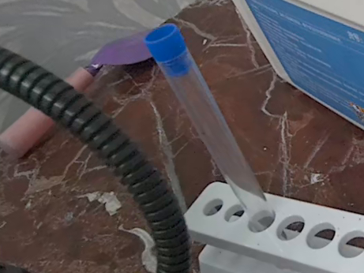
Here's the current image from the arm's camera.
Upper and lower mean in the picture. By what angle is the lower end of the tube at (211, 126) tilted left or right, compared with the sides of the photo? 29° right
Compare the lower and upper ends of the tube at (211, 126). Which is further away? The lower end
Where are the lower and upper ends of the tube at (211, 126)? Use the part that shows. (260, 215) and (157, 28)
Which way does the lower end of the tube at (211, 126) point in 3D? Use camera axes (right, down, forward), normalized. [0.44, 0.74, 0.50]
